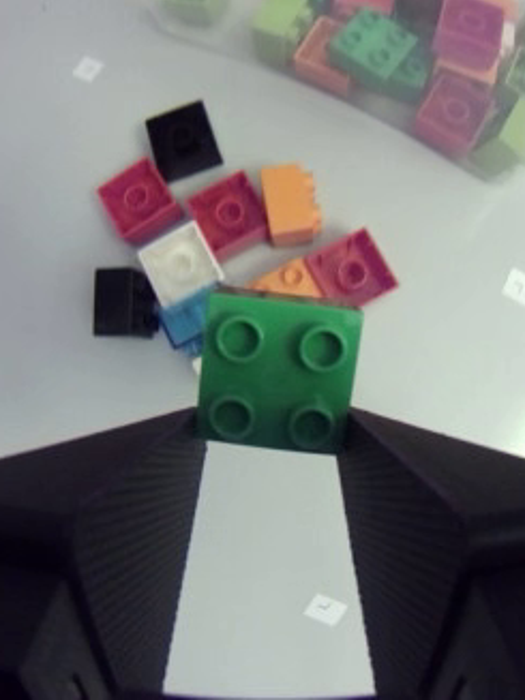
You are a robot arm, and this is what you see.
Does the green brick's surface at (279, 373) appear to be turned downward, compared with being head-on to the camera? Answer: Yep.
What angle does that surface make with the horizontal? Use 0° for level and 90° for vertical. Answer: 14 deg.
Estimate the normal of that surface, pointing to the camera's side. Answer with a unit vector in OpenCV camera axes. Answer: (-0.03, 0.21, -0.98)
